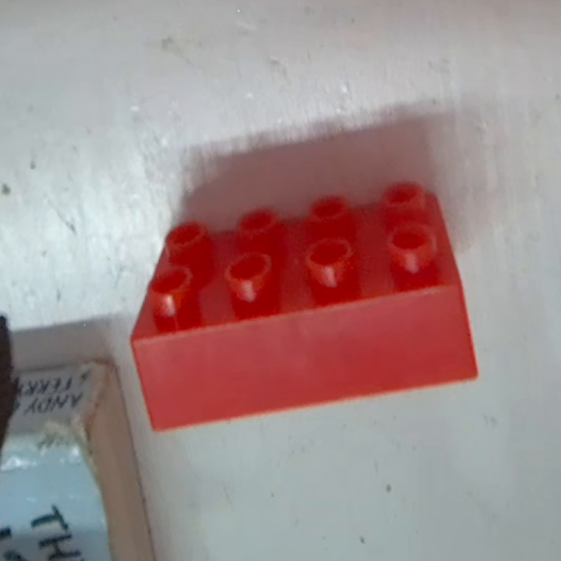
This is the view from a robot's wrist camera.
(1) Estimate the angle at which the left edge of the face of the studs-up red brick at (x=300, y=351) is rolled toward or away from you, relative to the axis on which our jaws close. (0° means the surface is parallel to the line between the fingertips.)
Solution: away by 3°
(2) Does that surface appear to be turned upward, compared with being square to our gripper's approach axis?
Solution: yes
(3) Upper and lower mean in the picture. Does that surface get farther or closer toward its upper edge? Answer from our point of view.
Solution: closer
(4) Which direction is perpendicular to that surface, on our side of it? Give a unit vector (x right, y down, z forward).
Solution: (-0.06, 0.55, -0.83)
